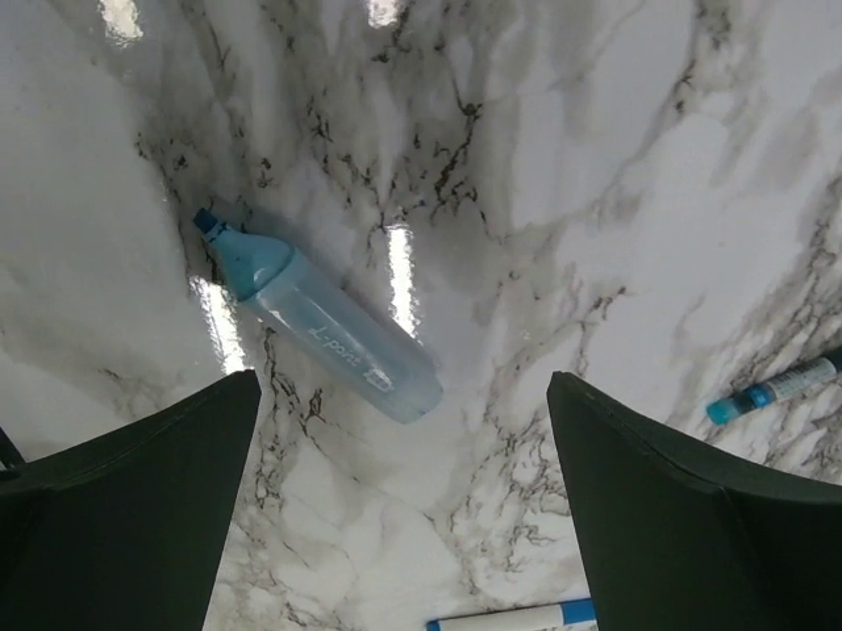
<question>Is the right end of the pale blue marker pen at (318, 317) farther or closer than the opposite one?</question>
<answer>farther</answer>
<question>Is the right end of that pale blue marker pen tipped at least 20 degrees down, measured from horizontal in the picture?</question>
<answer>yep</answer>
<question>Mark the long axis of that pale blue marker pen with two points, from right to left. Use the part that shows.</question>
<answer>(432, 410) and (194, 216)</answer>
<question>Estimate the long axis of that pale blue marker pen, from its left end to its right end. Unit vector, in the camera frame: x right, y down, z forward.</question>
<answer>(0.59, 0.58, 0.56)</answer>
